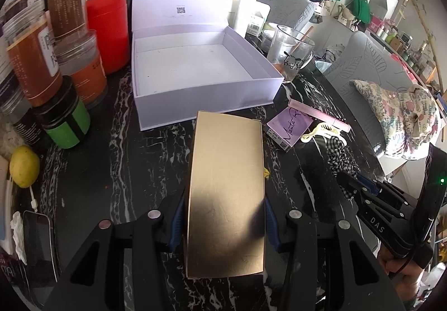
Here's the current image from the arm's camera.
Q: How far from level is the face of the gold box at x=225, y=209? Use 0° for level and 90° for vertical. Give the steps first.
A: Normal (right, down, forward): [0.25, -0.27, -0.93]
Up: [0.20, -0.47, -0.86]
Result: 13 degrees
